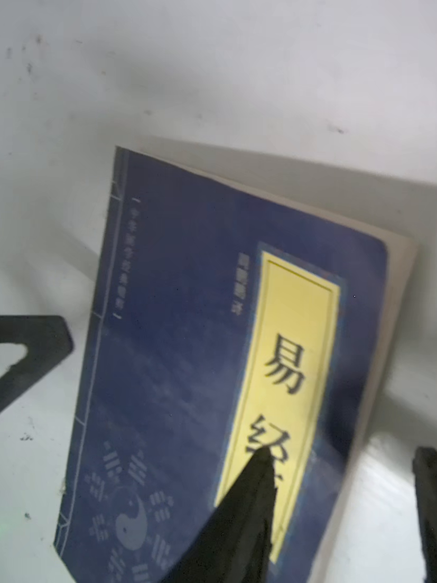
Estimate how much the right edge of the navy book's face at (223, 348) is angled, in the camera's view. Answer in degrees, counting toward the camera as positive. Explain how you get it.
Normal (right, down, forward): x=-0.71, y=0.14, z=-0.69
Result: 46
